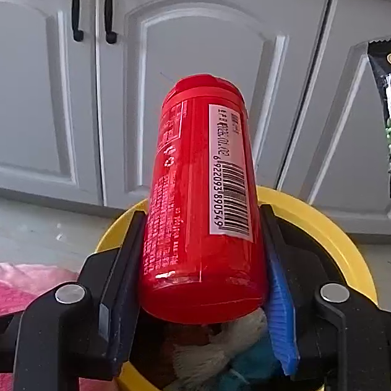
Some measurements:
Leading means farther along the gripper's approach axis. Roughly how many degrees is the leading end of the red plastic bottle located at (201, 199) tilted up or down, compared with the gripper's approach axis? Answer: Up by 25°
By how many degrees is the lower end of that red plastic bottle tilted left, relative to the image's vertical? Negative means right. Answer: -1
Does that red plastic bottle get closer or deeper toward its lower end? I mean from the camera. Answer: Closer
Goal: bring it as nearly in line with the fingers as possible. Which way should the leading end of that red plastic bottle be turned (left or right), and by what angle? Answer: 0°
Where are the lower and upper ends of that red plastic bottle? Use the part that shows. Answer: (203, 324) and (200, 74)
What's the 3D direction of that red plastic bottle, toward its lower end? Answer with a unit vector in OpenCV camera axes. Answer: (0.00, 0.76, -0.65)
